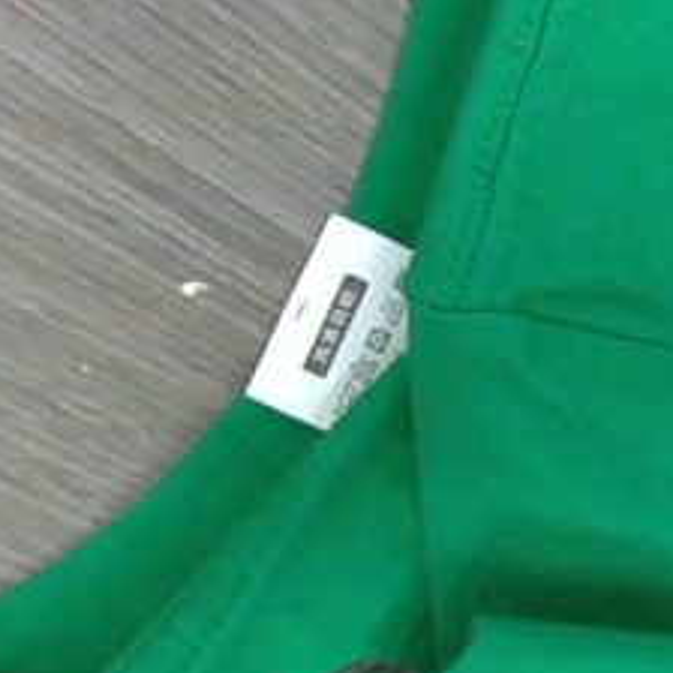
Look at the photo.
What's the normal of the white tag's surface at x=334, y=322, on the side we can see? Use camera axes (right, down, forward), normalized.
(-0.05, -0.08, -1.00)

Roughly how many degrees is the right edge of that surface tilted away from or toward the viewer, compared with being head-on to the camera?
toward the viewer by 3°

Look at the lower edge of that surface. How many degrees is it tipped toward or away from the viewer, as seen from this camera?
toward the viewer by 5°

